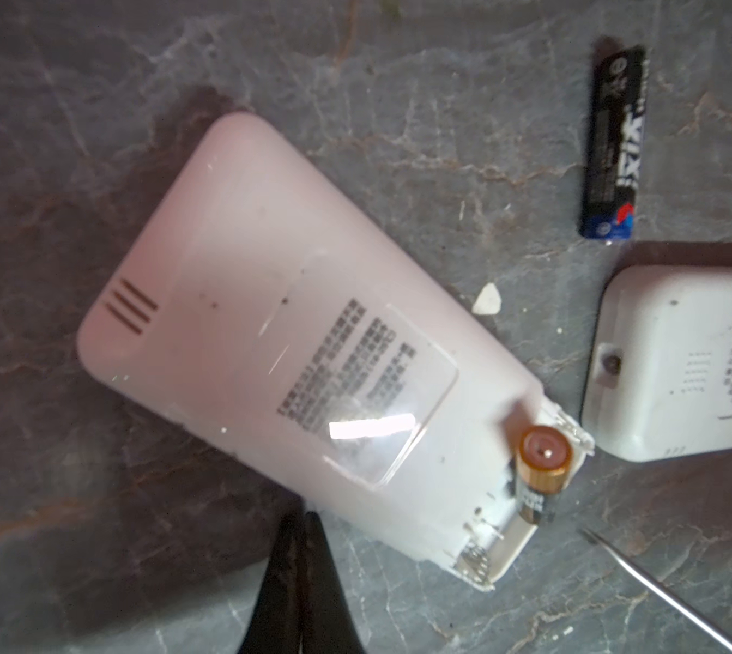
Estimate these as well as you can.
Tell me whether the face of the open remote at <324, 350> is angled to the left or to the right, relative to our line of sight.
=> To the right
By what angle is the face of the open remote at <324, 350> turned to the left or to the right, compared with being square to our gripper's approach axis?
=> To the right by 14 degrees
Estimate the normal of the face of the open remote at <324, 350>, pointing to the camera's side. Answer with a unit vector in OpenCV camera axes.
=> [0.41, 0.18, -0.90]
